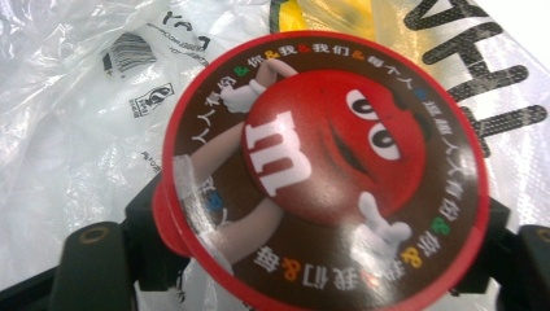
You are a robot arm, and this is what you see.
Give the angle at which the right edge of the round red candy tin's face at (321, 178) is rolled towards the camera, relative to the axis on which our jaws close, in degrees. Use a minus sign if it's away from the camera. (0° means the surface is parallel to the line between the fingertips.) -1
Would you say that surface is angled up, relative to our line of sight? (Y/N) Y
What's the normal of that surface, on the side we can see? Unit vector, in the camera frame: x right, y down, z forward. (0.03, -0.42, -0.91)
